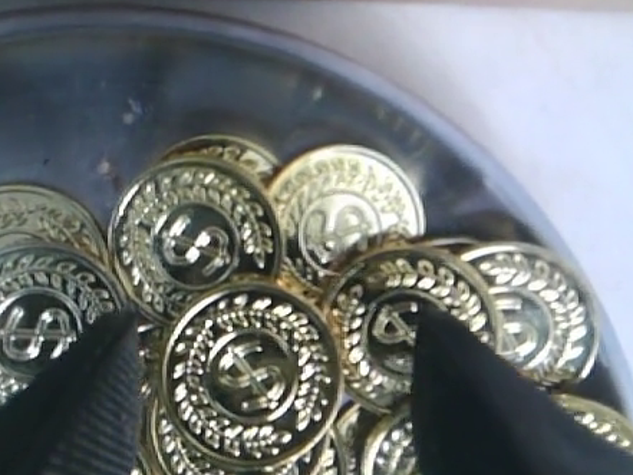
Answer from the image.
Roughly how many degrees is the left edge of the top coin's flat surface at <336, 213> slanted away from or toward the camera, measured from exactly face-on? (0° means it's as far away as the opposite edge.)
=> Toward the camera by 12°
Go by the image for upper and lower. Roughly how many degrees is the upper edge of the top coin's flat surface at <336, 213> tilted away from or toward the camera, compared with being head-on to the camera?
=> Toward the camera by 3°
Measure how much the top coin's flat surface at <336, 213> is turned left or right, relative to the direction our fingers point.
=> Right by 6°
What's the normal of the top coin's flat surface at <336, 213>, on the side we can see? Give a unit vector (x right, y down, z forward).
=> [0.17, 0.08, -0.98]
